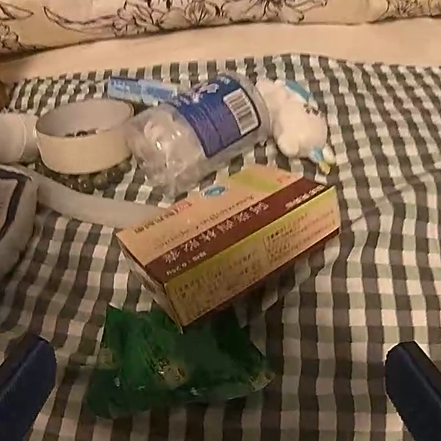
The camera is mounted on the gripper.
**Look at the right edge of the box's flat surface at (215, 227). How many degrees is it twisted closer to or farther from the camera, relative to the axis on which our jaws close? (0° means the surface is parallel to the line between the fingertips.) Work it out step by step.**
Normal (right, down, forward): (-0.26, -0.85, -0.47)
Line between the fingertips: (1.00, 0.00, 0.00)
Result: 15° closer to the camera.

